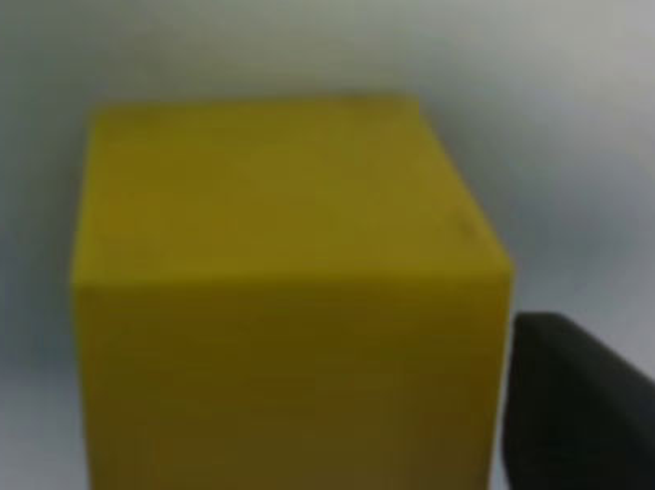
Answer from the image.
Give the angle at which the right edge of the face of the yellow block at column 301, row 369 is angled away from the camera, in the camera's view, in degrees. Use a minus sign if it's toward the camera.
8
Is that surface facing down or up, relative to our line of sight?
down
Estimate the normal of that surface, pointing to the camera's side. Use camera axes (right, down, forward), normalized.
x=0.15, y=0.49, z=-0.86
